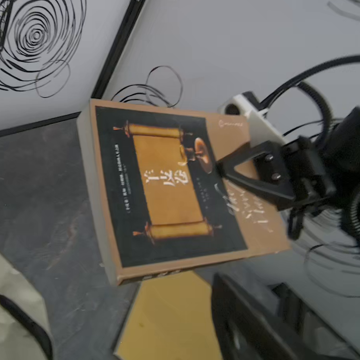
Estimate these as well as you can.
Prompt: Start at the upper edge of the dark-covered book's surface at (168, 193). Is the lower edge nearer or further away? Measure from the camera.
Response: Nearer.

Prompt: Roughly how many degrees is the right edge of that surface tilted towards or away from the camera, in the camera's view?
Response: 37° away from the camera.

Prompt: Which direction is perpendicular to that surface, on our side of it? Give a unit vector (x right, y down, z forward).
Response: [0.60, -0.34, -0.72]

